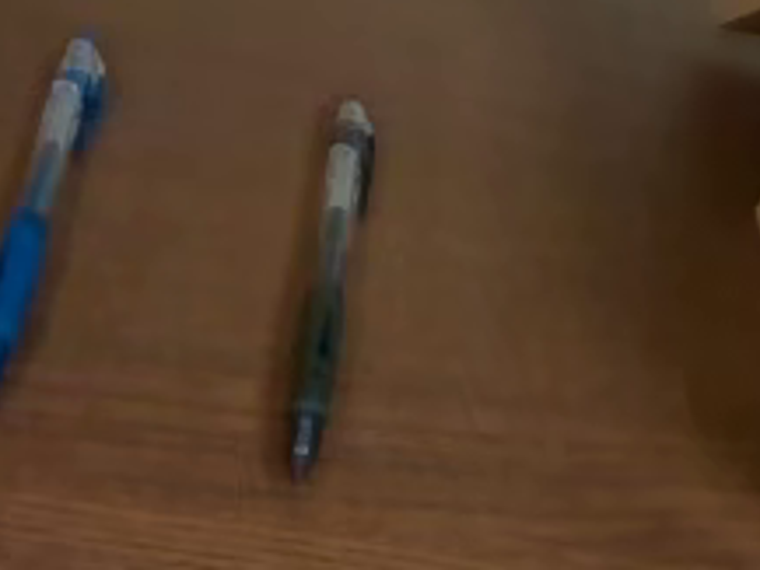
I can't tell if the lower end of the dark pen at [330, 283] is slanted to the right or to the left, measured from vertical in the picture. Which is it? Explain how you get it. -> Ends: lower [298, 481]; upper [359, 103]
Result: left
